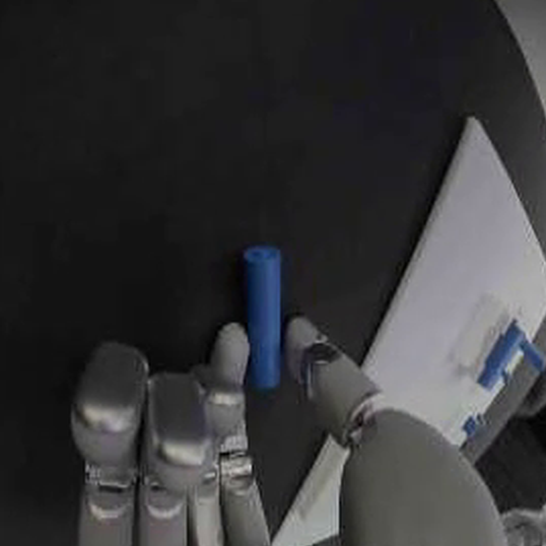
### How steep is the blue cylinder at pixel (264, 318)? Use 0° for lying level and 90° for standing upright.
5 degrees

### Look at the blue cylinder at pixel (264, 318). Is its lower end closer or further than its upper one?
further

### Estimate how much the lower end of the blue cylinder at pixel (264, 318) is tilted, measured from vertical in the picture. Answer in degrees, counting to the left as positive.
-2

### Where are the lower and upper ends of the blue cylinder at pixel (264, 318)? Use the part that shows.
(266, 388) and (261, 246)

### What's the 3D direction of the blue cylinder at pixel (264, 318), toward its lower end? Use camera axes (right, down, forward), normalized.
x=0.01, y=0.86, z=0.51

